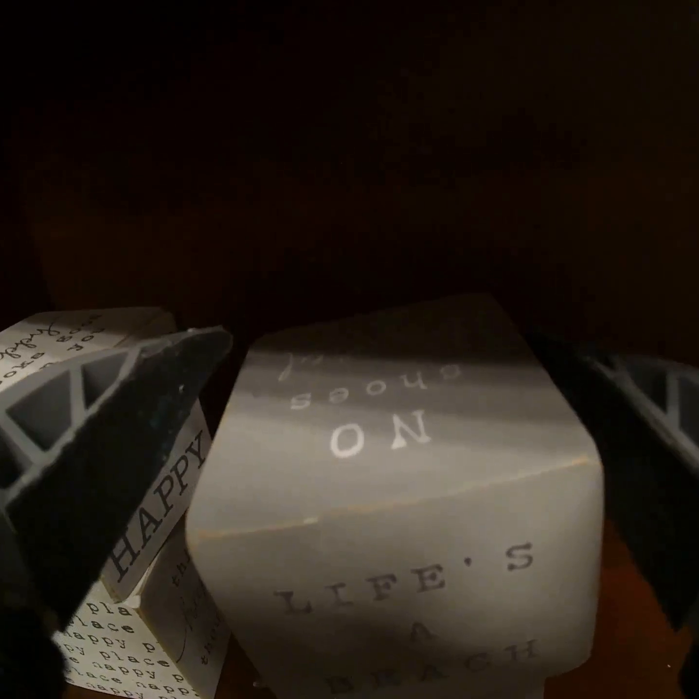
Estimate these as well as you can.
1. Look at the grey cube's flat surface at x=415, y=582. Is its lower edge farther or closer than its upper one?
Farther
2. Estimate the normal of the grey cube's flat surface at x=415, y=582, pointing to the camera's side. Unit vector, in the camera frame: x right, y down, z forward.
[0.00, 0.47, -0.88]
